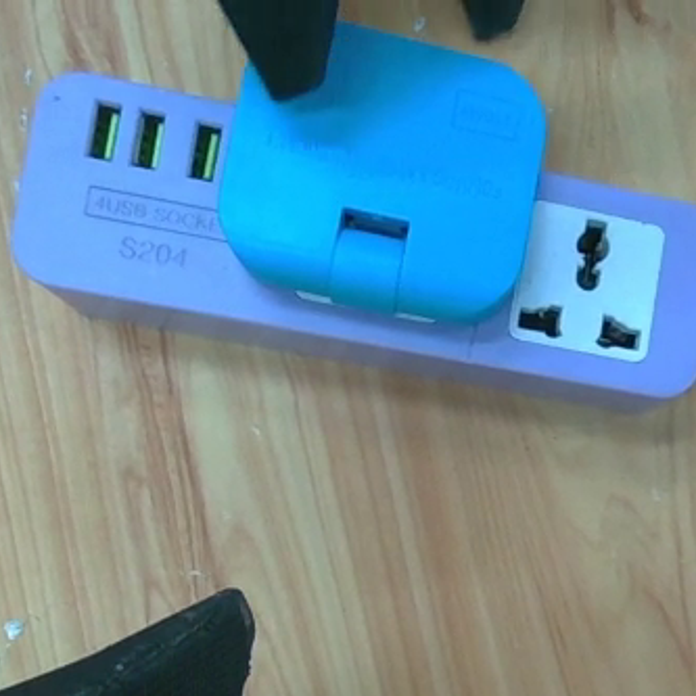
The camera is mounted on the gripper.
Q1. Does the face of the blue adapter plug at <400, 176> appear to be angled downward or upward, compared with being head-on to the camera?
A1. up

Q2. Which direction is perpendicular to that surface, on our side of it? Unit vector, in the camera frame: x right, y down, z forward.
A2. [-0.05, -0.17, -0.98]

